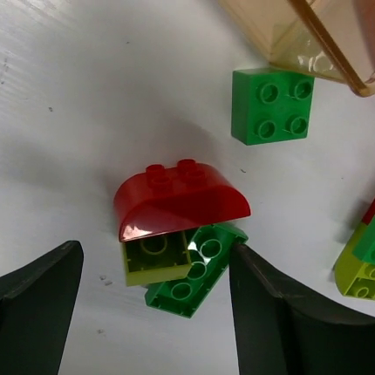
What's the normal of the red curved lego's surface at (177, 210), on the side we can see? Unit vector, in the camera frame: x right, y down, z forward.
[0.28, 0.28, -0.92]
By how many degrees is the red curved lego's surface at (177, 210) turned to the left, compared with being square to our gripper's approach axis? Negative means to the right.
-14
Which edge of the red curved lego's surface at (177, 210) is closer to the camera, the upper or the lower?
upper
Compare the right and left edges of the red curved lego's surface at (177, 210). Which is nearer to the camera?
left
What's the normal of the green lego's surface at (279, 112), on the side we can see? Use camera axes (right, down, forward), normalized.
[0.22, 0.39, -0.90]
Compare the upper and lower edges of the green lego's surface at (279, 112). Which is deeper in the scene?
lower
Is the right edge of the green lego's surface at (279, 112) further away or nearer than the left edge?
further away
